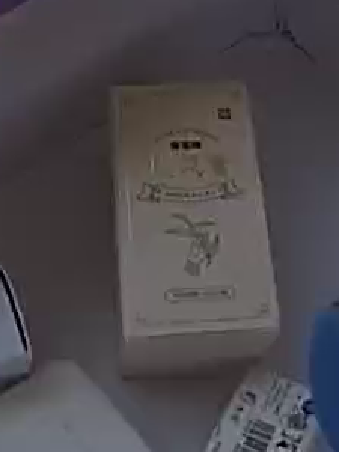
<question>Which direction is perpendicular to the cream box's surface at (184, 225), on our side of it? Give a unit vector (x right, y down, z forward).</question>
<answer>[0.10, -0.40, -0.91]</answer>
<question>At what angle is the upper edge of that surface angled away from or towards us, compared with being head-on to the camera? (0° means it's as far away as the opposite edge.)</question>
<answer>Away from us by 24°.</answer>
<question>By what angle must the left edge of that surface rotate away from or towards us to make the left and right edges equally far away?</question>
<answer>Turn it away from us by 7°.</answer>
